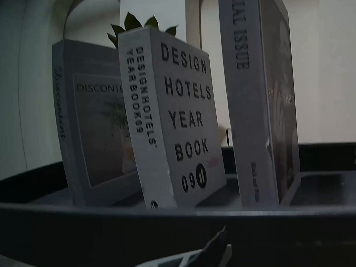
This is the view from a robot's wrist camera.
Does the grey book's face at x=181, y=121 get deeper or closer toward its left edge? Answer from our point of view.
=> Closer.
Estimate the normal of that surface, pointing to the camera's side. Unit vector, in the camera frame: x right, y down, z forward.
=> (0.84, -0.11, -0.54)
